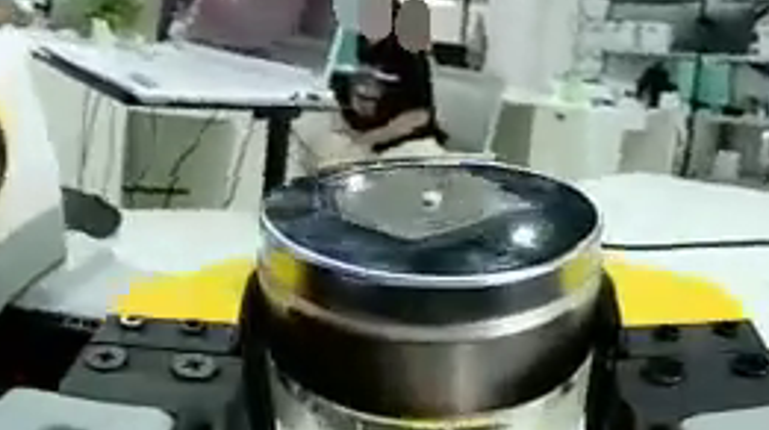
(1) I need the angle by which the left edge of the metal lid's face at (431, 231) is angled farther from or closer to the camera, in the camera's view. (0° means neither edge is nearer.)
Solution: 4° closer to the camera
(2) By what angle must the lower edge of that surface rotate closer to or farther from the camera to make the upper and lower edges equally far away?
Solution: Turn it 62° farther from the camera
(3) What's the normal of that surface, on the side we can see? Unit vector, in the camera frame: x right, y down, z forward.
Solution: [0.01, -0.90, -0.44]
